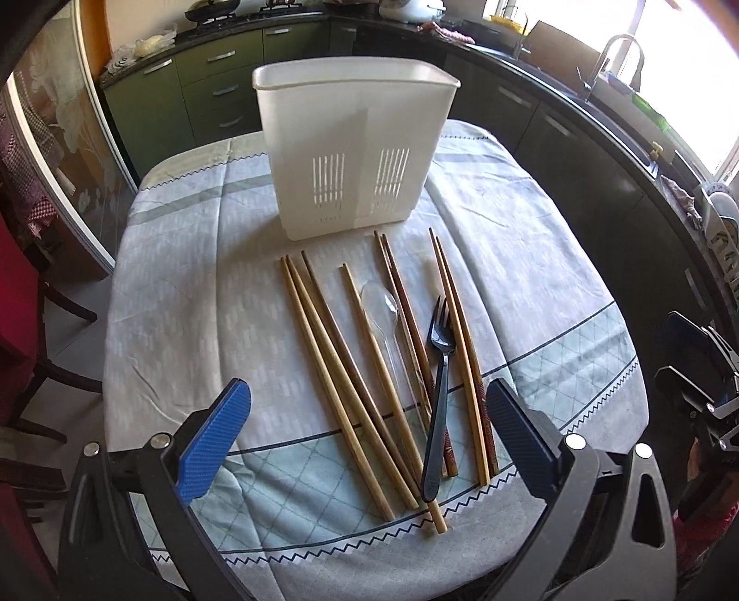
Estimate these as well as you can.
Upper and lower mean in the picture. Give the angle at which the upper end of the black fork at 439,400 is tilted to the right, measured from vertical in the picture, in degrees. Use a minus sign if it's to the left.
4

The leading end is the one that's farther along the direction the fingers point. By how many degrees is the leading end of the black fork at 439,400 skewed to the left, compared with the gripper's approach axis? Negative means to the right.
-13

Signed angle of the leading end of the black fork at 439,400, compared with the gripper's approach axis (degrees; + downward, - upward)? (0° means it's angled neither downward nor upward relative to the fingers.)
-31

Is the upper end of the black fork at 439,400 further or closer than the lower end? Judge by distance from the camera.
further

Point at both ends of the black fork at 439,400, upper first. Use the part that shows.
443,296 and 429,502

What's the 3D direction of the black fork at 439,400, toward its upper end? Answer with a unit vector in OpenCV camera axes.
(0.18, -0.71, 0.69)

